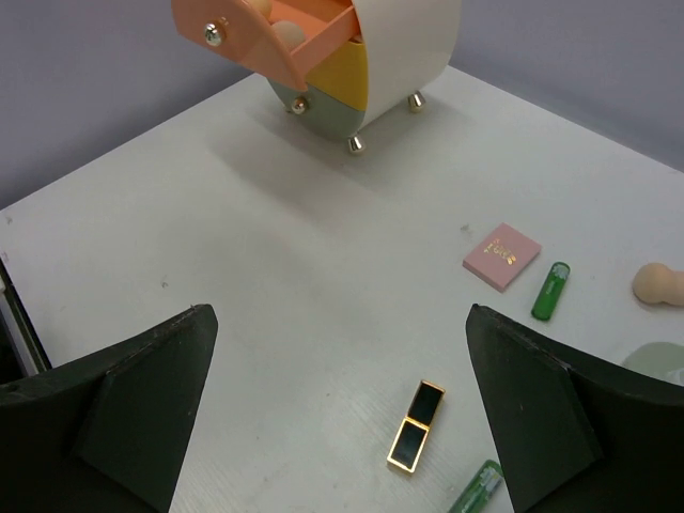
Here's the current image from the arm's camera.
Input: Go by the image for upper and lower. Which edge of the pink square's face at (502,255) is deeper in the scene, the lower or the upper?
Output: upper
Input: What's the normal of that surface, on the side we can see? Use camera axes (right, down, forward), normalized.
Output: [-0.09, -0.58, -0.81]
